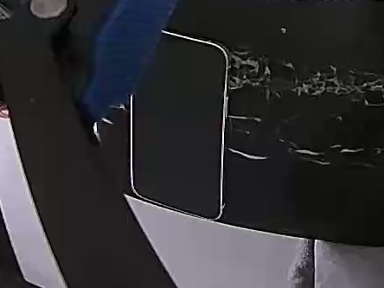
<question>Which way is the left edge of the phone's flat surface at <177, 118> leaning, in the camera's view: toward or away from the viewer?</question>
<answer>Away from the viewer</answer>
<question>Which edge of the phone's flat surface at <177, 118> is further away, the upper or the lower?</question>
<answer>The lower edge</answer>
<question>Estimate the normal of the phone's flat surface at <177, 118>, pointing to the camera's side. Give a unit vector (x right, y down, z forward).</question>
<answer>x=-0.40, y=0.36, z=-0.84</answer>
